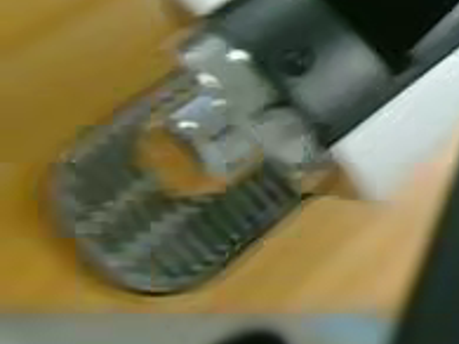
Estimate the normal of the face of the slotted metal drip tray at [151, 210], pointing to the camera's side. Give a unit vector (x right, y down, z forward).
(0.04, -0.03, -1.00)
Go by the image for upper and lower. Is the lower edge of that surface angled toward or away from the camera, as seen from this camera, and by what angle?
0°
